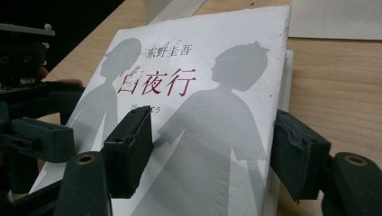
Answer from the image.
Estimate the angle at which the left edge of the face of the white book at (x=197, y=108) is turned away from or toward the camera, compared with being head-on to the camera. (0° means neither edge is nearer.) away by 24 deg
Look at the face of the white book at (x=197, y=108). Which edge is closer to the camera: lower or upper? lower
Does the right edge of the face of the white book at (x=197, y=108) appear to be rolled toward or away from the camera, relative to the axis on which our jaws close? toward
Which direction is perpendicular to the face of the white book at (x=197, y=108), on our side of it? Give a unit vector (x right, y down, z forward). [-0.38, -0.49, -0.79]
